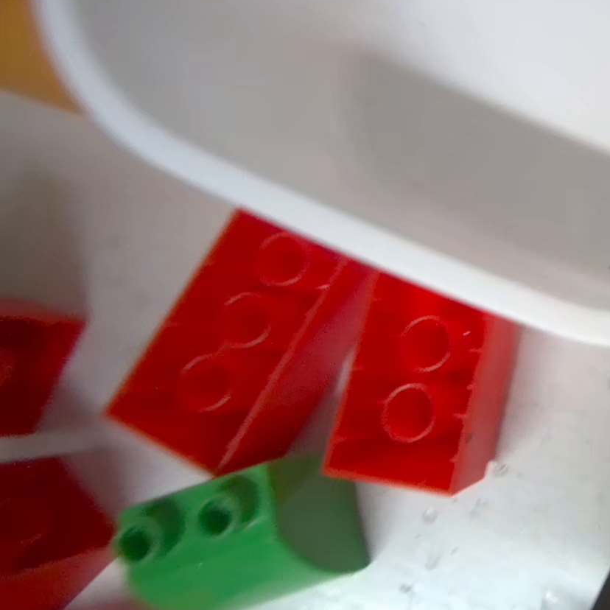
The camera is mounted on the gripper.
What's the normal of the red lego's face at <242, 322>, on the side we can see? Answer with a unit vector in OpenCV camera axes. [-0.55, -0.11, -0.83]
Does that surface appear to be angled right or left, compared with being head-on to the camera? Left
